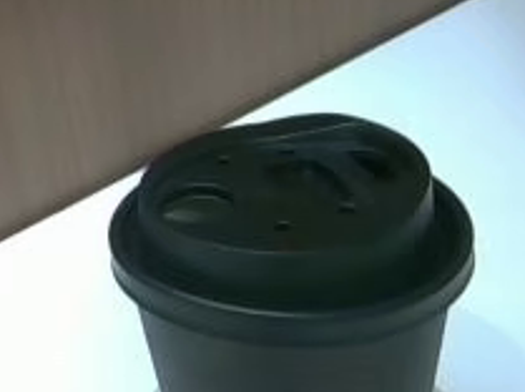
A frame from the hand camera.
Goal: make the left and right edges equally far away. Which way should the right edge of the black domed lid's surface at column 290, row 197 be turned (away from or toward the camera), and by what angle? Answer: turn it 5° away from the camera
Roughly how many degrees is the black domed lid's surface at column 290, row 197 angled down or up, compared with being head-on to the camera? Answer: 57° up
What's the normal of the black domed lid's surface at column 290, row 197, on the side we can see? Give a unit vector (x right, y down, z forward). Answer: (-0.06, -0.84, -0.54)
